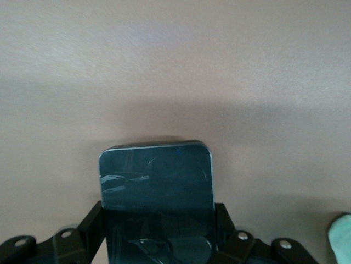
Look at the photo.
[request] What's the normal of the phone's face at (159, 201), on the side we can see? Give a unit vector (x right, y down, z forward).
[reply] x=-0.04, y=0.04, z=-1.00
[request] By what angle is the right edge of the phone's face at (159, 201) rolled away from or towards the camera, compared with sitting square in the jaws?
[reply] 2° towards
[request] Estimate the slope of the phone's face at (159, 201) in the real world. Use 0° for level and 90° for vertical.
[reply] 10°
